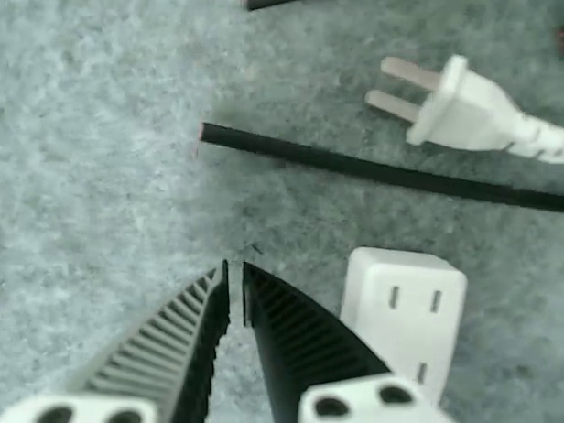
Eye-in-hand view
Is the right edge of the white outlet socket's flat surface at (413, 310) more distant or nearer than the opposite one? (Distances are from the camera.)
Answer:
more distant
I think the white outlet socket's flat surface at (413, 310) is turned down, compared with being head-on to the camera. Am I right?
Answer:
yes
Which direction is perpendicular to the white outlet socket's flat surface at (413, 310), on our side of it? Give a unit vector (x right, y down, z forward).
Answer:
[0.08, 0.16, -0.98]
